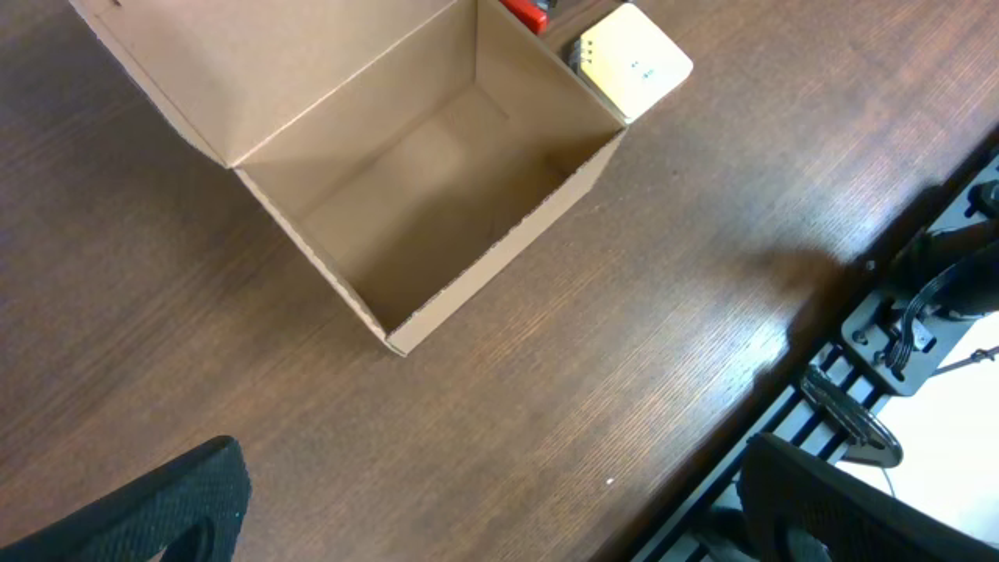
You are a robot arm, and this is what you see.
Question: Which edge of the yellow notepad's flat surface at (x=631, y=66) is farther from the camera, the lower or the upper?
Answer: Upper.

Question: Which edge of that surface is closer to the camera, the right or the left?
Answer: Left.

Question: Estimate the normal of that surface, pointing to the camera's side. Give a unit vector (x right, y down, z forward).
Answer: [0.11, -0.17, -0.98]

